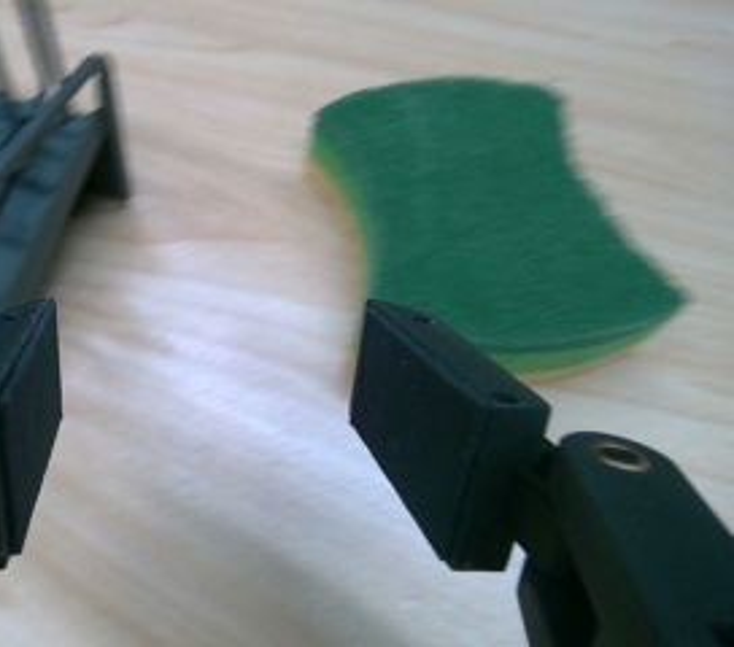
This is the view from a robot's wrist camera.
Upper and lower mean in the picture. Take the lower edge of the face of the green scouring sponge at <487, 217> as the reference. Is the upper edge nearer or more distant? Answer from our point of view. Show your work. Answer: Normal (right, down, forward): (0.17, -0.52, -0.83)
Result: more distant
